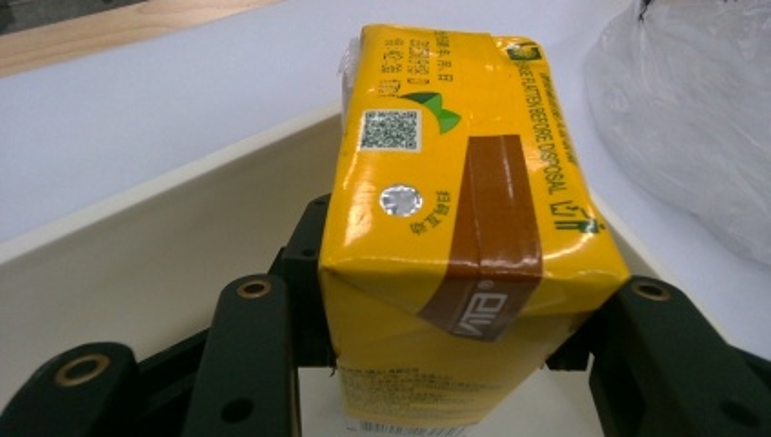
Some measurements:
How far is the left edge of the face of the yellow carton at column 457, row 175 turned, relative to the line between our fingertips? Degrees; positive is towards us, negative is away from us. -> 3
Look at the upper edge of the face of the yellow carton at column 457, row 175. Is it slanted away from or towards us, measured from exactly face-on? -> away from us
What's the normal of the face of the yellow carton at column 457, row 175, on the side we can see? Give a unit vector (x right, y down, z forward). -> (0.06, -0.54, -0.84)
